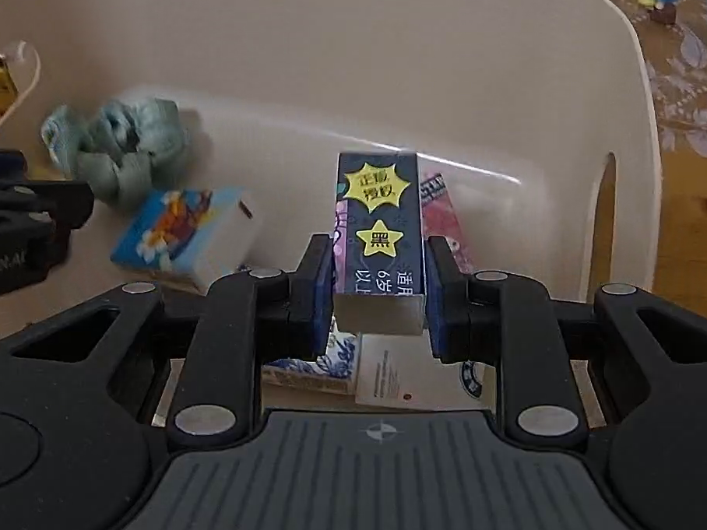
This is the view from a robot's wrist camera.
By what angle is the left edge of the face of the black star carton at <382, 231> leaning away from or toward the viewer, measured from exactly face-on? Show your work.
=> Normal (right, down, forward): x=-0.13, y=-0.52, z=-0.84
Result: 7° away
